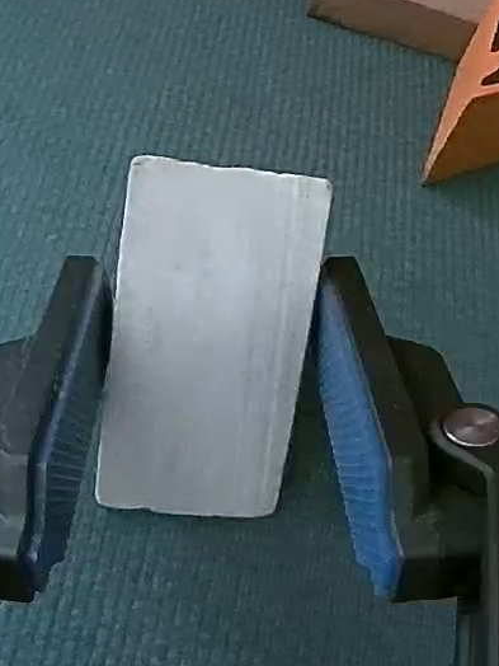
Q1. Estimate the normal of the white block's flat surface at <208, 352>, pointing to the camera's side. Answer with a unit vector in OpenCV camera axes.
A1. [0.11, 0.38, -0.92]

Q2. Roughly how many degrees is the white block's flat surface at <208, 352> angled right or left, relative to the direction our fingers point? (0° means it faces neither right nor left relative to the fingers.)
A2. 3 deg right

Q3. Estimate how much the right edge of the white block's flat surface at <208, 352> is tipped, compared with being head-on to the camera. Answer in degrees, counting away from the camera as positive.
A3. 4

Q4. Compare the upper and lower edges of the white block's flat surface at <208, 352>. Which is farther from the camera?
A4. lower

